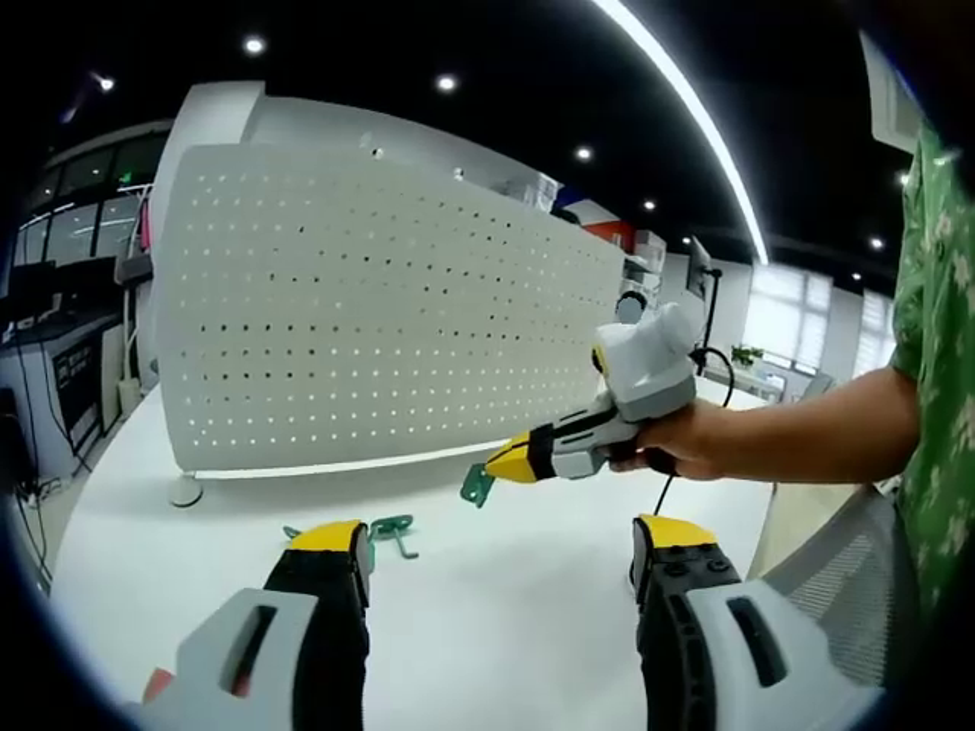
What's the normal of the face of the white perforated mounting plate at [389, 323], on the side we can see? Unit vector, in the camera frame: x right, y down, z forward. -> (0.56, 0.27, -0.78)
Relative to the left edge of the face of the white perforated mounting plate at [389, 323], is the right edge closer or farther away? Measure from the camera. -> farther away
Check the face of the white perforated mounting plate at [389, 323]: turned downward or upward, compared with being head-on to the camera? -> downward
